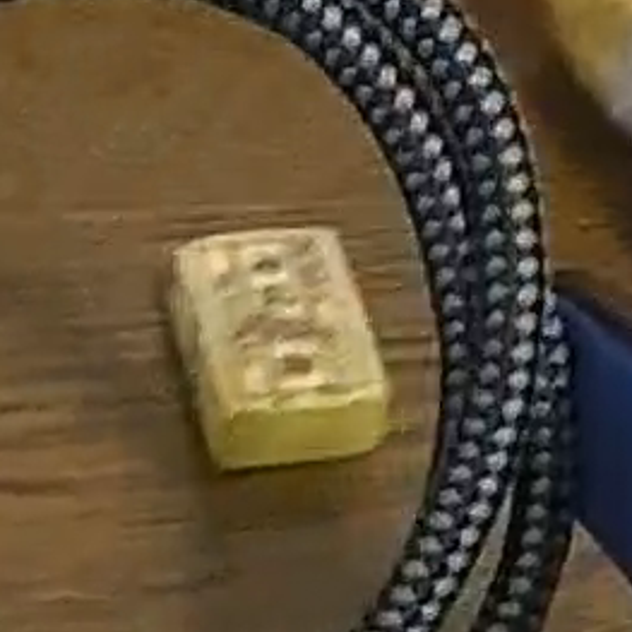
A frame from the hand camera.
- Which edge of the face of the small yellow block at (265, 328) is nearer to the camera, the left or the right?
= Left.
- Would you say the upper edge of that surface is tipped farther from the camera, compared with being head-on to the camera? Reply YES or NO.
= YES
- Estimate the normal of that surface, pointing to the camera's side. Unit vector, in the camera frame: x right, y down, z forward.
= [0.15, -0.68, -0.72]
